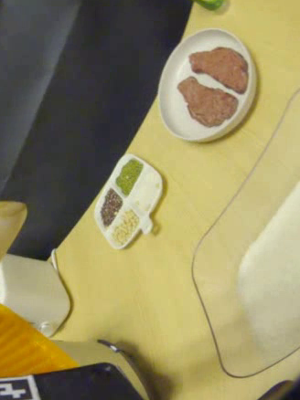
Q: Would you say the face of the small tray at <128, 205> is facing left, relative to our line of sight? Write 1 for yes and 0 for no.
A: 1
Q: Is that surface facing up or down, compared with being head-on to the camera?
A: Up
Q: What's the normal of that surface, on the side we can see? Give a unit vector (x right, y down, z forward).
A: [-0.72, -0.27, -0.64]
